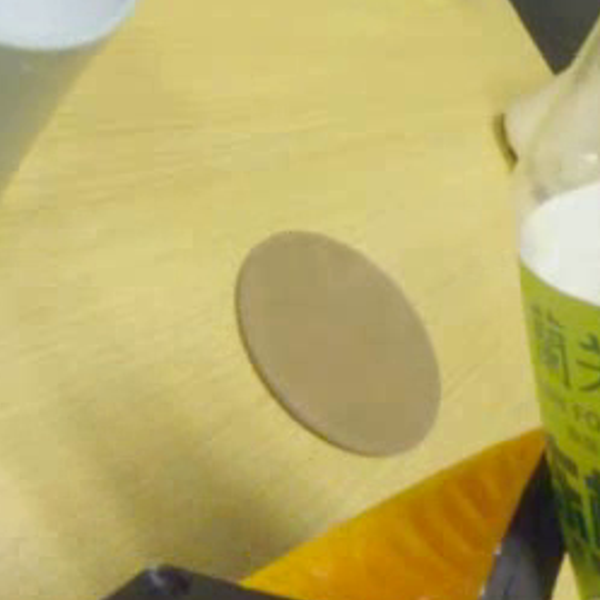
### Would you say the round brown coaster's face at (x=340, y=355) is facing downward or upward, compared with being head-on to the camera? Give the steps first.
Normal (right, down, forward): x=0.63, y=-0.42, z=-0.65
Result: upward

